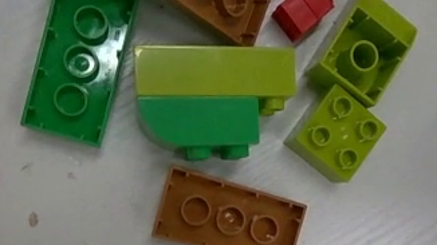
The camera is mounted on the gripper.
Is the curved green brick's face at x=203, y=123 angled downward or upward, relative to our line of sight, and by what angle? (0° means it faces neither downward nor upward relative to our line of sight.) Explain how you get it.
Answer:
Normal (right, down, forward): x=0.15, y=-0.10, z=-0.98
Result: 5° up
